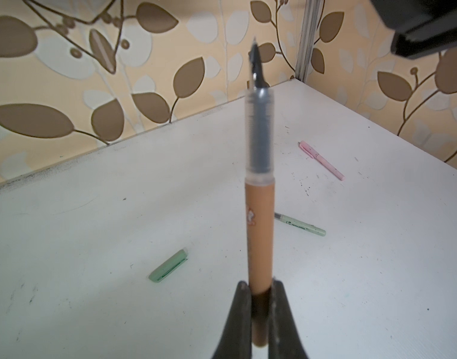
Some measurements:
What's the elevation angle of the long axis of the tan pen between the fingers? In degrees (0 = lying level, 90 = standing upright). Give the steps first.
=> Ends: upper (x=258, y=40); lower (x=260, y=346)
Axis, lower to upper (right, down, forward): [-0.05, -0.96, -0.27]
Up: [-0.09, -0.66, -0.75]
Result: 57°
